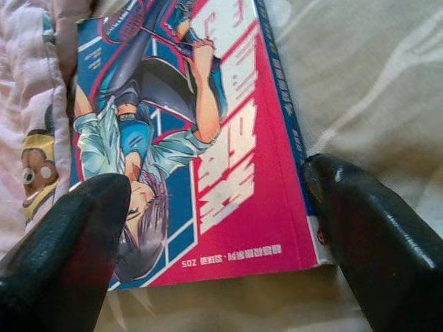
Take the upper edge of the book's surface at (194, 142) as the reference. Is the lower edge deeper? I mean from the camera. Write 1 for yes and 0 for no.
0
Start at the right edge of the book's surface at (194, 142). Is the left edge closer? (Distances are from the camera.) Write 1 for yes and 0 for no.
0
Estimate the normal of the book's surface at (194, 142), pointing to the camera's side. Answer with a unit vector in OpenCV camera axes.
(-0.55, -0.23, -0.81)
